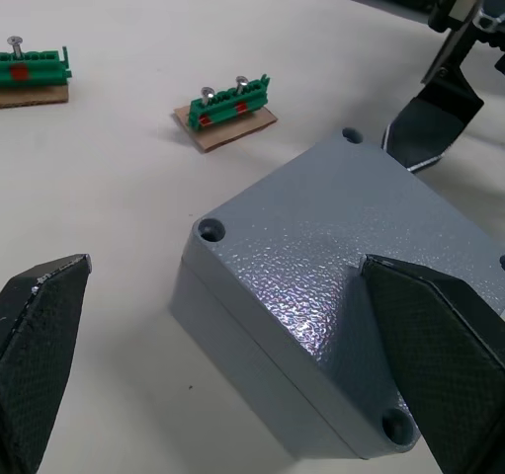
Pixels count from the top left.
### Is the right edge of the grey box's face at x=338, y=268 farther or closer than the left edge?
farther

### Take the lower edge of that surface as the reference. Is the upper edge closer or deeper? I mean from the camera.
deeper

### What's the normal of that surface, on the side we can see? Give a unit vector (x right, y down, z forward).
(0.30, -0.54, -0.79)

